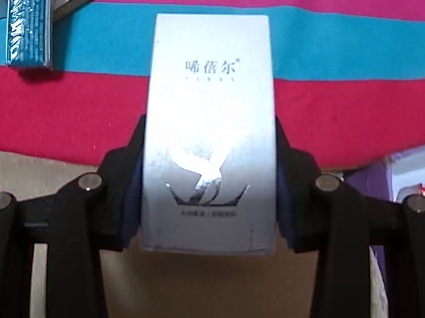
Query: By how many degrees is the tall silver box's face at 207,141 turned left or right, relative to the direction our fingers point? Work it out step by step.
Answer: Normal (right, down, forward): x=-0.01, y=-0.08, z=-1.00
Fingers: x=-0.01, y=-0.59, z=0.81
Result: left by 2 deg
